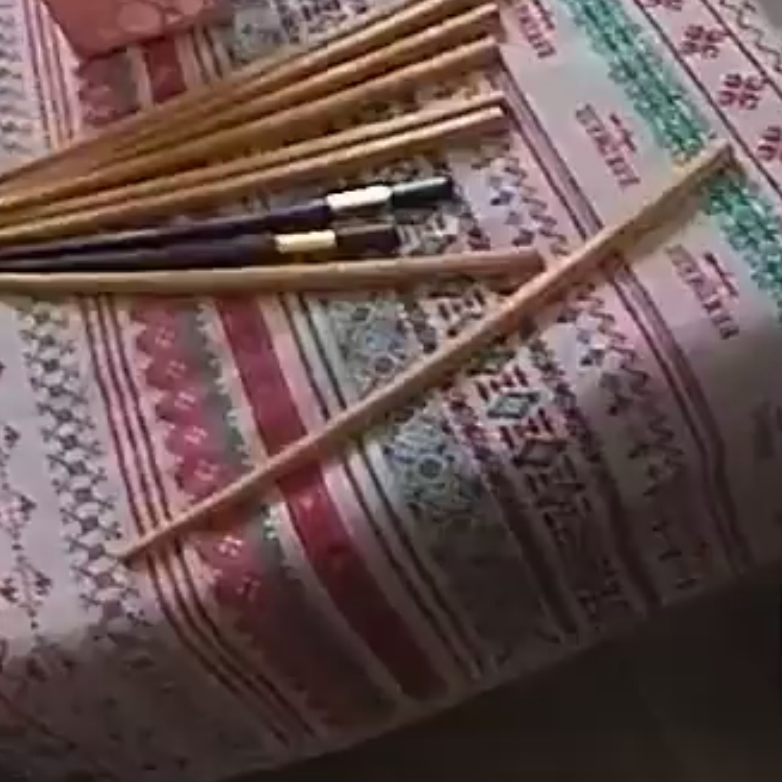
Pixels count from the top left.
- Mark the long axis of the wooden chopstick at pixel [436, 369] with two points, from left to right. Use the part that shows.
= [123, 558] and [733, 150]
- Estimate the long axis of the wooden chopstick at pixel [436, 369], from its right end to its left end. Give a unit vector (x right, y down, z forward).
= (-0.80, 0.59, -0.08)
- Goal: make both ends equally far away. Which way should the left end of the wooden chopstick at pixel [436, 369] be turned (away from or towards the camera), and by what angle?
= turn it away from the camera by 7°
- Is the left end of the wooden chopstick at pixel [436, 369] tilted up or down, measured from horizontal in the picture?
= down
